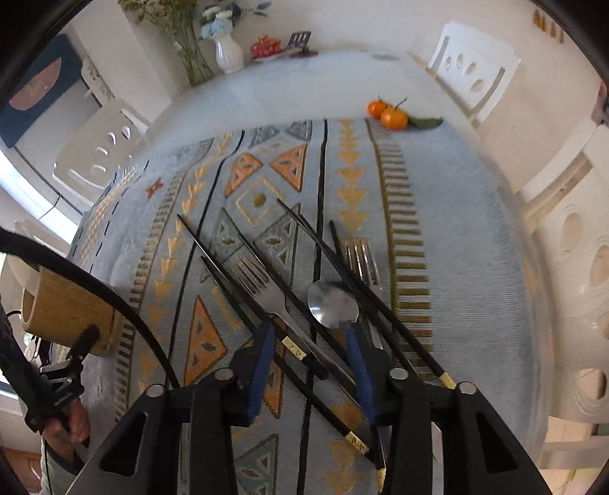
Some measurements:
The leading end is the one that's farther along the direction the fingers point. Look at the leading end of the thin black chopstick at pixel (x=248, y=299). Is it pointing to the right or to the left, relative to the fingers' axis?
To the left.

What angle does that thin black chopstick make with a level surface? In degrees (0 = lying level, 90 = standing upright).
1 deg.

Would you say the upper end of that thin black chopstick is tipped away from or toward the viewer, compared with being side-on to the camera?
Away from the viewer.

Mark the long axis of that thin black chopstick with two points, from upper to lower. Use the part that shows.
(x=177, y=215) and (x=326, y=378)

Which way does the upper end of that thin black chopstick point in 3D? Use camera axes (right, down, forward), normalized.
[-0.70, -0.53, 0.48]

